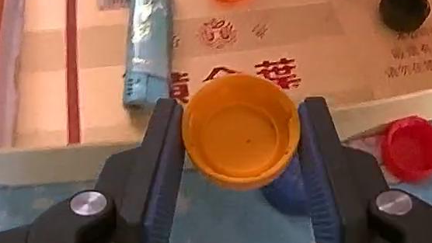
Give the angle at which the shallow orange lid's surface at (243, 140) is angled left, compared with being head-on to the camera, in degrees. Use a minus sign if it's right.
-3
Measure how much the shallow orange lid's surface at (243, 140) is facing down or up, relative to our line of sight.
16° up
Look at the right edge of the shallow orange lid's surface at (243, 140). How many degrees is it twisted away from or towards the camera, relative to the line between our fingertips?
2° away
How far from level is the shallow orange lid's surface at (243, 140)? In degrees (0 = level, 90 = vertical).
14°
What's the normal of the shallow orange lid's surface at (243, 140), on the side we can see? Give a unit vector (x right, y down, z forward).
[0.01, -0.32, -0.95]
